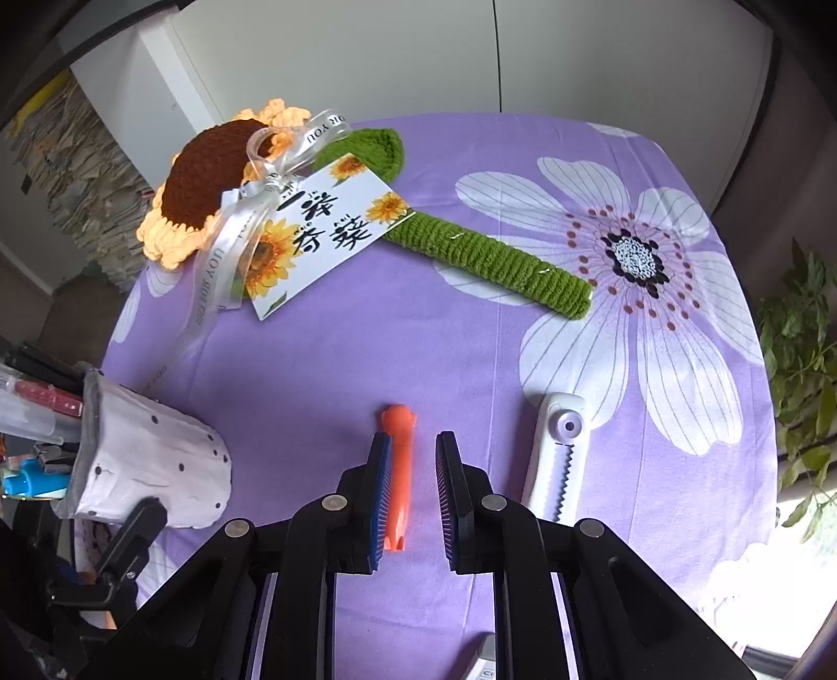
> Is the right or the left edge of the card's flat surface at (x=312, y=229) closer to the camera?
right
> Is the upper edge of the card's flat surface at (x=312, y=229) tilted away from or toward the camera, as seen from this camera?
away
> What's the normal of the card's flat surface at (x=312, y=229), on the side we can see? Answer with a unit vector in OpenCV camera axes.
[-0.13, -0.32, -0.94]
